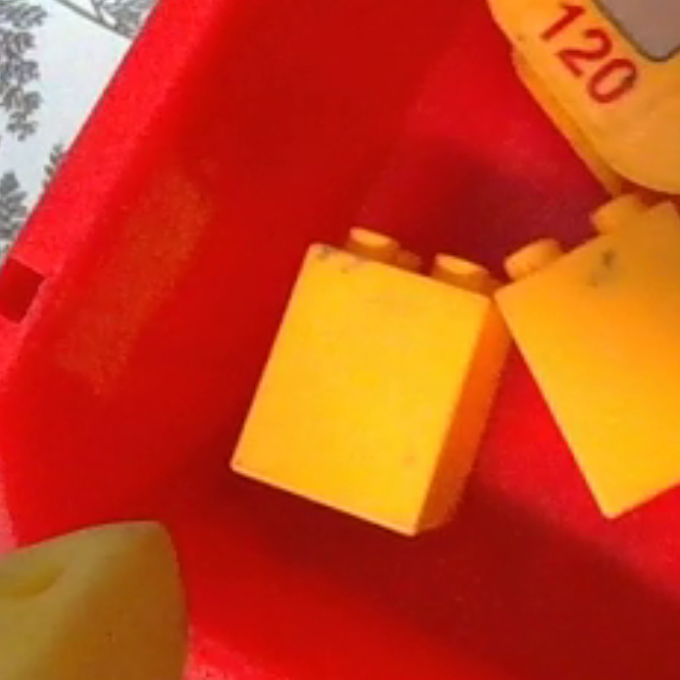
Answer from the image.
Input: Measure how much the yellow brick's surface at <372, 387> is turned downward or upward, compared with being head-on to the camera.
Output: 3° up.
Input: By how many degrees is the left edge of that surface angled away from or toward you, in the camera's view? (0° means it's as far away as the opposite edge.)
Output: 16° away.
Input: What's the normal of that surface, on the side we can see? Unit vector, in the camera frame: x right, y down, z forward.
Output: x=-0.30, y=-0.09, z=-0.95
